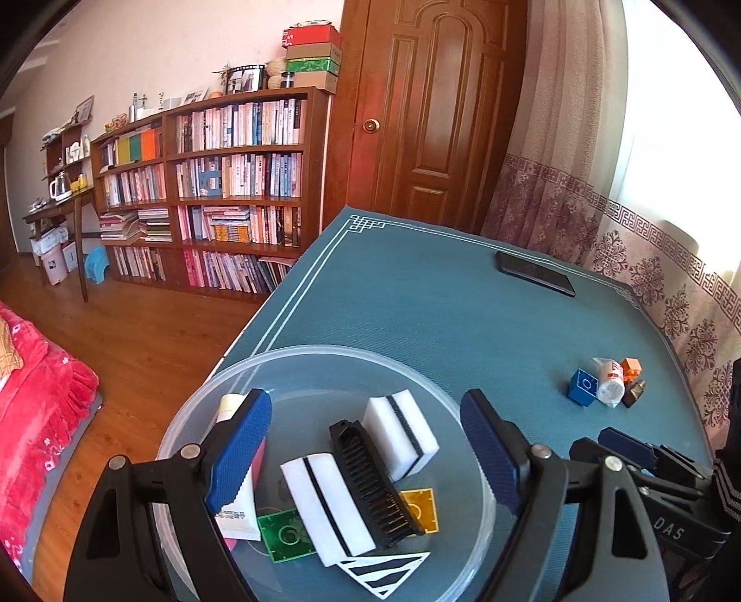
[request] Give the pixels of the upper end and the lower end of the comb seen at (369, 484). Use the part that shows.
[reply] (341, 421) and (400, 544)
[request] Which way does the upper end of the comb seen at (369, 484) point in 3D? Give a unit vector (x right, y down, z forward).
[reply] [-0.38, -0.42, 0.83]
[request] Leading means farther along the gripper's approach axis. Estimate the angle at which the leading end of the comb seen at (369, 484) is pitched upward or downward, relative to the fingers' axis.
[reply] up by 14°
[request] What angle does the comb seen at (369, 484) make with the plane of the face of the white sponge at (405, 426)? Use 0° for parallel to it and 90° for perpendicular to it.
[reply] 9°
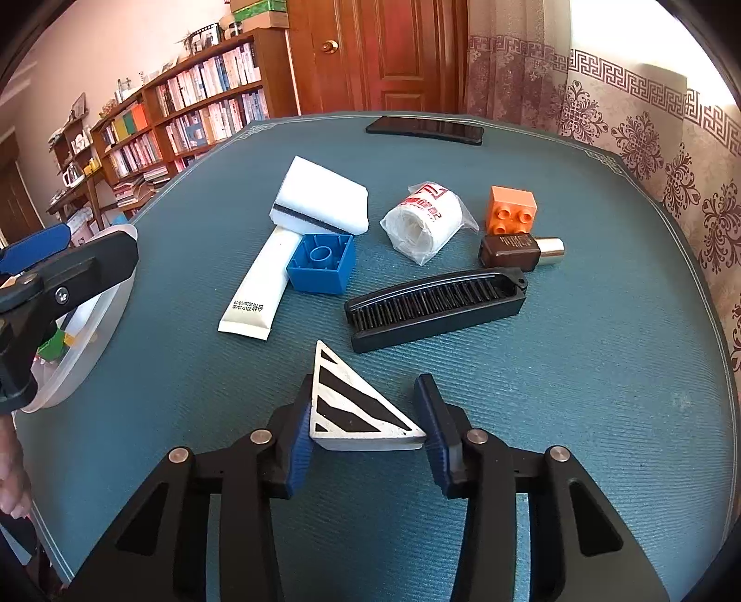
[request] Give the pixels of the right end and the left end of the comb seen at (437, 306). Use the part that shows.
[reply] (526, 282) and (348, 328)
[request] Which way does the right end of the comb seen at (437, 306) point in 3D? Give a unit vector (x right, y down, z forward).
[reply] [0.97, -0.23, 0.08]
